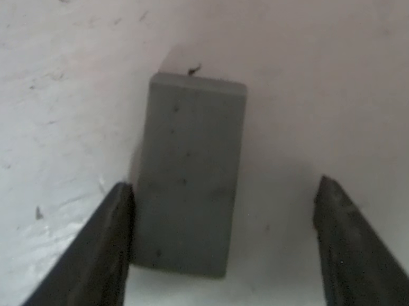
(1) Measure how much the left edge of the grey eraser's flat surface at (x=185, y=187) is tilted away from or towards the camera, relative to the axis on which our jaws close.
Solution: 1 degree away from the camera.
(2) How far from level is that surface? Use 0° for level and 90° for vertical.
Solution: 2 degrees.
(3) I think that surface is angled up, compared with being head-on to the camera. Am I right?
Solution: No.
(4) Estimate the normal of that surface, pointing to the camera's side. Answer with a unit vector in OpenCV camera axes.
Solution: (-0.07, 0.36, -0.93)
